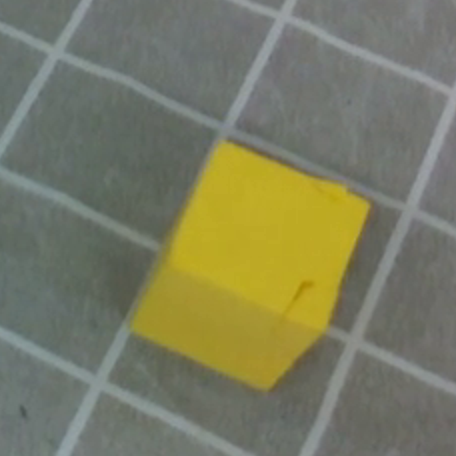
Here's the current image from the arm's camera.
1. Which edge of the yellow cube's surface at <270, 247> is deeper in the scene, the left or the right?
right
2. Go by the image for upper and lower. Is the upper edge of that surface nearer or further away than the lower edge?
further away
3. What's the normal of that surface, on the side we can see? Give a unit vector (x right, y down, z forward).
(0.29, -0.44, -0.85)
